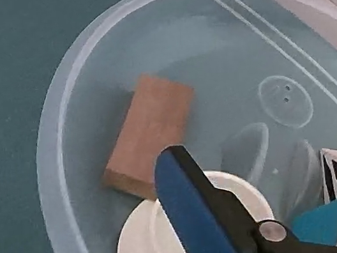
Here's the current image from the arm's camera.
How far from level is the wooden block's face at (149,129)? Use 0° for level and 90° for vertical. 1 degree
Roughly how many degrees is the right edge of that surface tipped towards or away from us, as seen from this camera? away from us by 12 degrees
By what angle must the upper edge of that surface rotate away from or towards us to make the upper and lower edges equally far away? turn it towards us by 34 degrees
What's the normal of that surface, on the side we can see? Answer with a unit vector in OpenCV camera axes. [0.21, -0.56, -0.80]
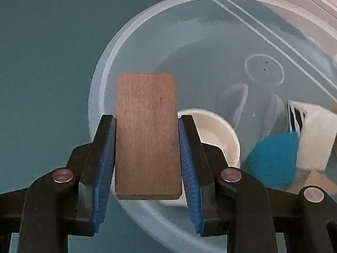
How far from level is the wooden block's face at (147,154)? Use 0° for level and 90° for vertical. 11 degrees
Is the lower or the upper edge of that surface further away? the upper edge
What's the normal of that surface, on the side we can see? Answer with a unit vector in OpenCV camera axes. [0.06, -0.30, -0.95]
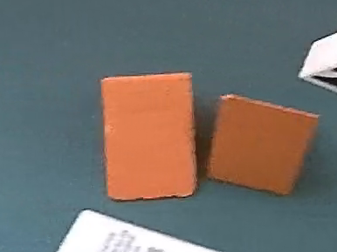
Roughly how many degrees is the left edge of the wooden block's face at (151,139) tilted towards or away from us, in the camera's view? towards us by 4 degrees
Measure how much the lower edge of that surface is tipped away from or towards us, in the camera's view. away from us by 4 degrees
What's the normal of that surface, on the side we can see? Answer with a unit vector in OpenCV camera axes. [0.10, 0.04, -0.99]
